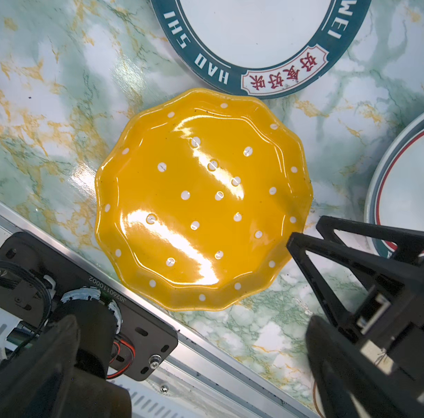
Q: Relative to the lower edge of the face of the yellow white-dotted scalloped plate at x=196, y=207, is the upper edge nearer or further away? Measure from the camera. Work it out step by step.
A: Normal (right, down, forward): x=0.21, y=0.32, z=-0.92
Result: nearer
